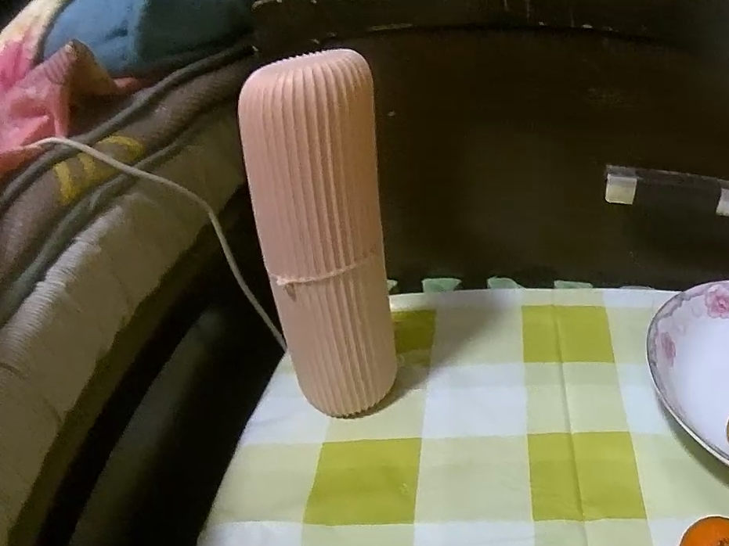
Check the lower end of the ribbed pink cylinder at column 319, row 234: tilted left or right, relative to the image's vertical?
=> right
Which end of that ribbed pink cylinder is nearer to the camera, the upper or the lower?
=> the upper end
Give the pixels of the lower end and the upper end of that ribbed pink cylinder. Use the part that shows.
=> column 361, row 411 and column 296, row 57
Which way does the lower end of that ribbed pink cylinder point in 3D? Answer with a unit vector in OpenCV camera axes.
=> (0.18, 0.86, 0.48)
